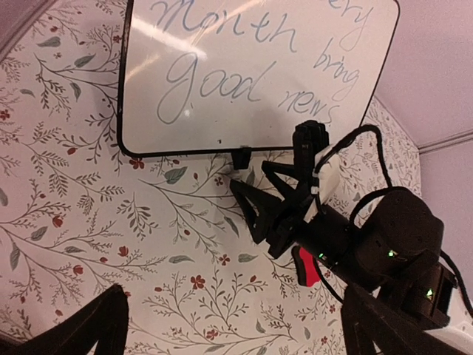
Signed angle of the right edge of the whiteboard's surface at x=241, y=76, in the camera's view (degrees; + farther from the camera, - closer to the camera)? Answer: 30
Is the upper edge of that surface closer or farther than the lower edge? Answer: closer
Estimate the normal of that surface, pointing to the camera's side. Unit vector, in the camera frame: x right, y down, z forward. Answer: x=0.46, y=0.57, z=-0.68
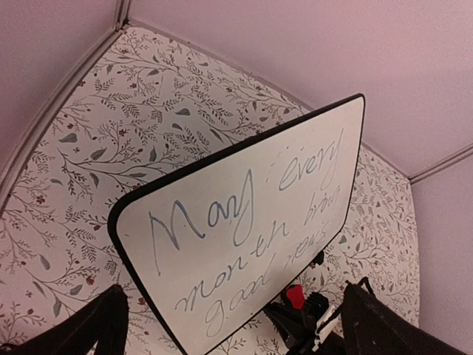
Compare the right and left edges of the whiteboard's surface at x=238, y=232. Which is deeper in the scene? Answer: right
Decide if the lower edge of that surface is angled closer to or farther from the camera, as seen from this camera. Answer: farther
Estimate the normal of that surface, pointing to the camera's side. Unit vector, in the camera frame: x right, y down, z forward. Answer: x=0.67, y=0.32, z=-0.66
